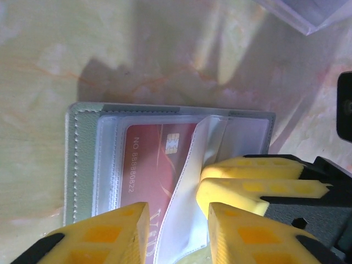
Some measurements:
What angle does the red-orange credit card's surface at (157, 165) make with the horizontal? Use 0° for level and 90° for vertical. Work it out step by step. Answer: Normal (right, down, forward): x=0.64, y=0.24, z=-0.73
Up: x=0.60, y=0.24, z=-0.76
Result: 3°.
